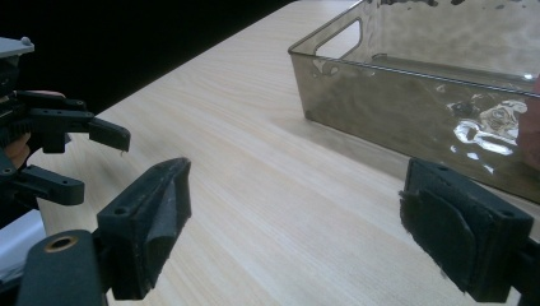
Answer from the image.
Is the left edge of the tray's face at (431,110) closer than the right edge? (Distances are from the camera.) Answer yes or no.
No

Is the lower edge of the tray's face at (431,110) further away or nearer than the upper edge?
Further away

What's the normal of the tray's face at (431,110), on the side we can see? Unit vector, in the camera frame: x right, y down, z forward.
x=-0.68, y=0.64, z=-0.35

